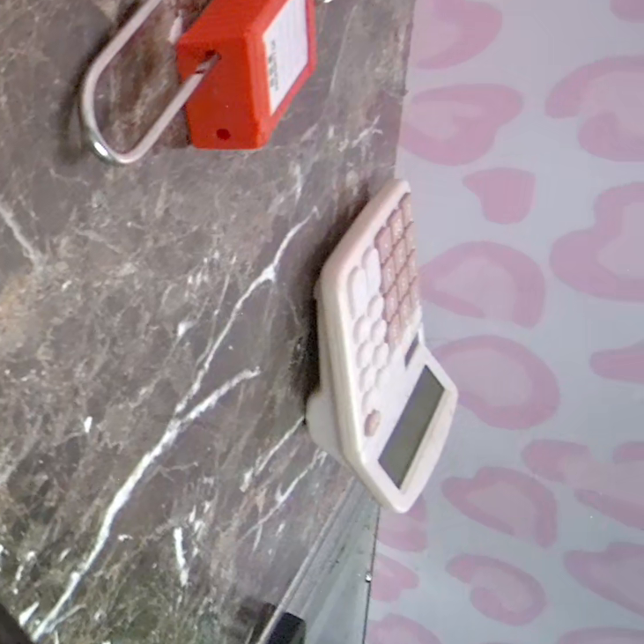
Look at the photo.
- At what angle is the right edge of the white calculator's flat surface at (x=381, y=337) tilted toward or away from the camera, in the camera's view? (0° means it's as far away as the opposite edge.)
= 75 degrees away.
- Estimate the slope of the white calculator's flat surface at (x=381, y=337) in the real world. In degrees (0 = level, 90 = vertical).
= 9 degrees.
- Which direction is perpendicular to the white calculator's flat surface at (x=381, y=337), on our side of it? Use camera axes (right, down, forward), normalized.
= [0.95, 0.07, -0.31]
